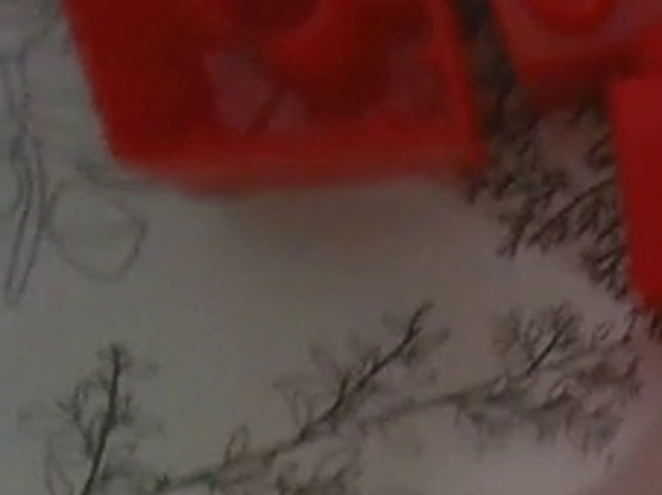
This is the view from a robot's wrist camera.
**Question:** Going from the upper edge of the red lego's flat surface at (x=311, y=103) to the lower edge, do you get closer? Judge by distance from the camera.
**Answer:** Yes

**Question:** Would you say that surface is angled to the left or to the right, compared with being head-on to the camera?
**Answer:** To the left

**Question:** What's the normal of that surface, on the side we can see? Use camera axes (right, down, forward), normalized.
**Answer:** (-0.27, -0.12, -0.96)

